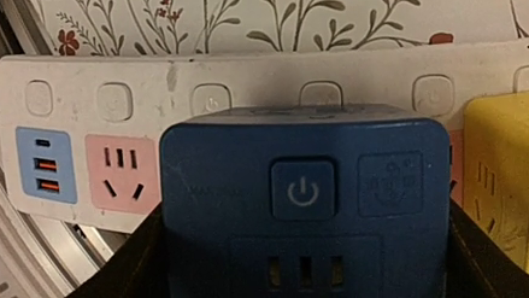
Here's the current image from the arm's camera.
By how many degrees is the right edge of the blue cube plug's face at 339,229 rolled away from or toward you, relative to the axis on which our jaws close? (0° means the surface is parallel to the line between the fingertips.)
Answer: Toward me by 2°.
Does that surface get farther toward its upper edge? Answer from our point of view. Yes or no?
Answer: No.
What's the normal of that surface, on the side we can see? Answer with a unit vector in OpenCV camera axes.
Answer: x=-0.13, y=0.14, z=-0.98
